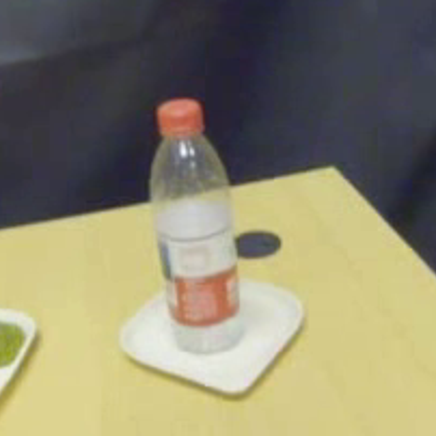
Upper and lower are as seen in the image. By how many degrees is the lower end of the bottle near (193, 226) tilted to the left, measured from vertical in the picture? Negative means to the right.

-8

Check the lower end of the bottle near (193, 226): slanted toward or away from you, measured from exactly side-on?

away from me

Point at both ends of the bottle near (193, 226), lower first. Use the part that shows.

(210, 353) and (175, 99)

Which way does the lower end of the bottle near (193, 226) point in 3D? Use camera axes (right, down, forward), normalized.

x=0.10, y=0.93, z=0.35

